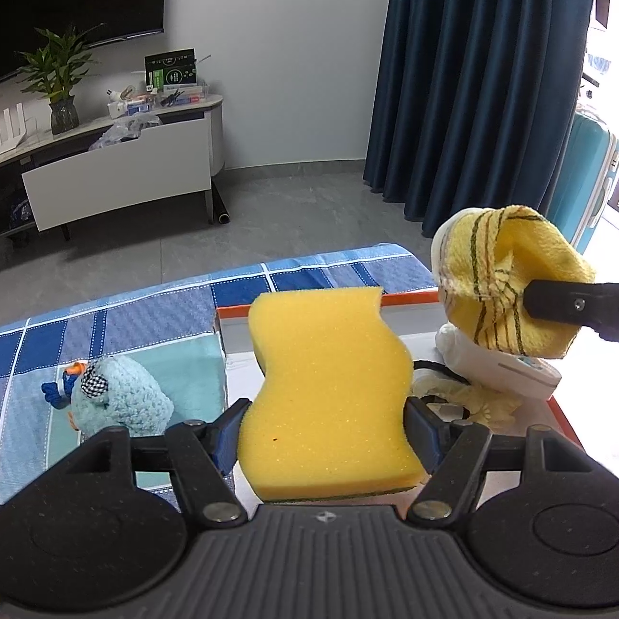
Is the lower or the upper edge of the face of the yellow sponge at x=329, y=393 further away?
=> Upper
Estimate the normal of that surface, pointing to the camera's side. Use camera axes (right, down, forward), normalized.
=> (0.00, -0.71, -0.70)
